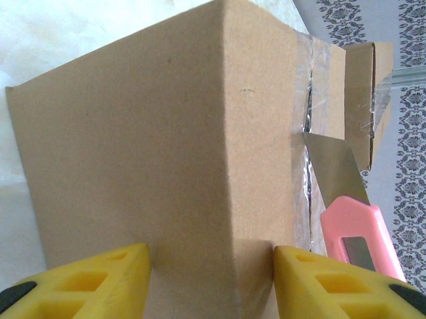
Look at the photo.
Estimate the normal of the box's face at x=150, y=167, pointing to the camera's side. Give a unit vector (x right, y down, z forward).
x=-0.60, y=0.18, z=-0.78
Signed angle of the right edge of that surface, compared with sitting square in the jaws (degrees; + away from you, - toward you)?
-37
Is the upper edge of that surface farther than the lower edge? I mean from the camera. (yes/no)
no
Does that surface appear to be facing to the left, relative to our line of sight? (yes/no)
yes
